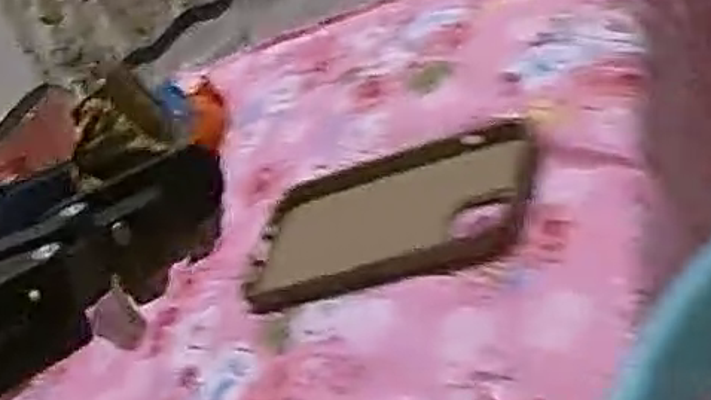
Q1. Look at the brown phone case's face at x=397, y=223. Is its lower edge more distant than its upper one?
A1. no

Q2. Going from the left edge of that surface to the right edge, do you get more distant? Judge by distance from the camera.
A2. no

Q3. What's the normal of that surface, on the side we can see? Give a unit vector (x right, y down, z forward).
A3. [-0.51, -0.73, -0.46]

